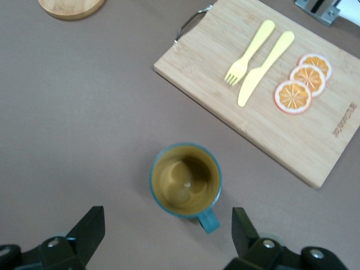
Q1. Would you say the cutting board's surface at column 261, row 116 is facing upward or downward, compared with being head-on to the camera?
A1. up

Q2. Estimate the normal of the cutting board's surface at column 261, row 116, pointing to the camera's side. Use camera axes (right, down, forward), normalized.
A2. (-0.01, -0.28, -0.96)

